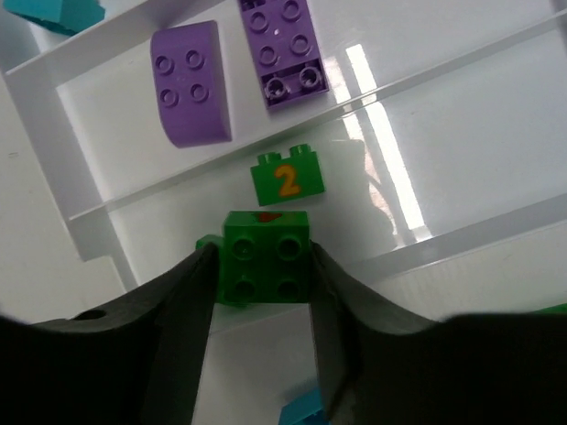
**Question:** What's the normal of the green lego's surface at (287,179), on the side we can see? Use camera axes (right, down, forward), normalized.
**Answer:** x=-0.14, y=0.14, z=-0.98

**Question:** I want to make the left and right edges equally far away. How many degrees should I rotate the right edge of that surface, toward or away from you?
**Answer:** Turn it 7 deg away from me.

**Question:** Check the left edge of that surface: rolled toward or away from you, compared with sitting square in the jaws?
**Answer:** Away.

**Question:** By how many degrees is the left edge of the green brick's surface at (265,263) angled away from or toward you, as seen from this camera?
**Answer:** 5 deg away.

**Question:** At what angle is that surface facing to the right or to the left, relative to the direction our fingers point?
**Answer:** 3 deg left.

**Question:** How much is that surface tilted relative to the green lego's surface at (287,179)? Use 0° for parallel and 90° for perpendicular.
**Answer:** 7 deg.

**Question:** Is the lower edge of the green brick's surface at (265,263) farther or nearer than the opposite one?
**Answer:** Farther.

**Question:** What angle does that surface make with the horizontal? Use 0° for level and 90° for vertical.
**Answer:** 7 deg.

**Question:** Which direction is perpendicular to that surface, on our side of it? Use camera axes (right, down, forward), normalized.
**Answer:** x=-0.03, y=0.18, z=-0.98

